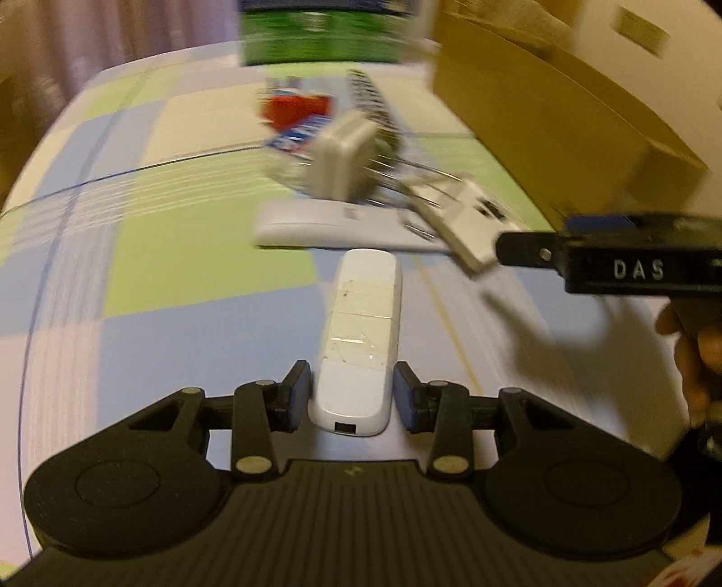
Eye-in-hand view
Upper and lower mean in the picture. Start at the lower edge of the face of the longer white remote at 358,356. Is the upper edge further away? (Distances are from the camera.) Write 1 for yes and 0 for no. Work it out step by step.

Normal (right, down, forward): [0.05, -0.62, -0.79]
Result: 1

